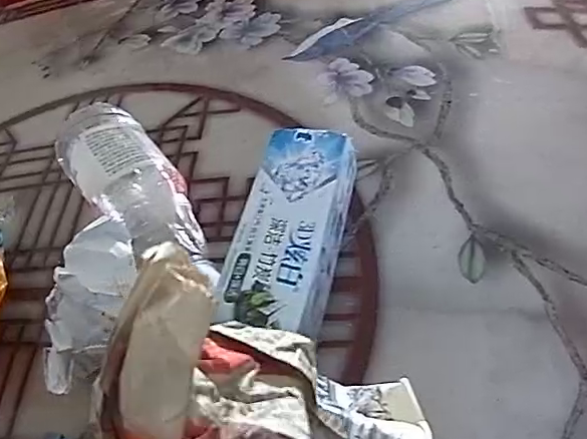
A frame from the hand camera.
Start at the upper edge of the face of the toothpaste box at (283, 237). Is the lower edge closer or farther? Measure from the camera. Closer.
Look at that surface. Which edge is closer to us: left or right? Right.
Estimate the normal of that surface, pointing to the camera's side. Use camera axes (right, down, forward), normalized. x=-0.17, y=-0.66, z=-0.74
